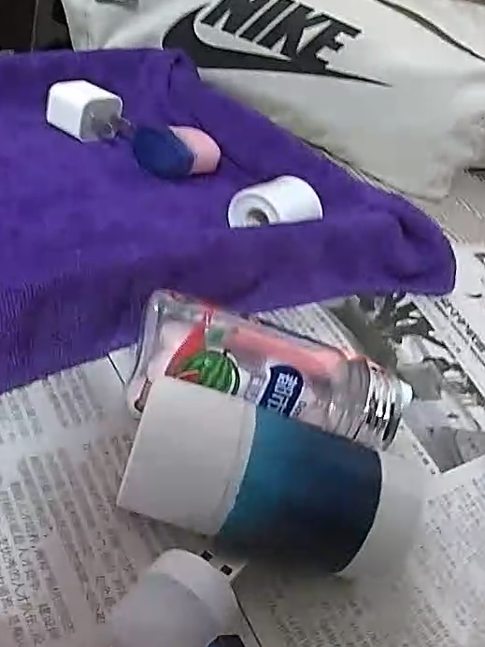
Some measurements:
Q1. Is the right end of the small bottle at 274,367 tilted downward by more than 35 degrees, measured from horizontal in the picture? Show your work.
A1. Ends: right 403,421; left 142,320
Result: No

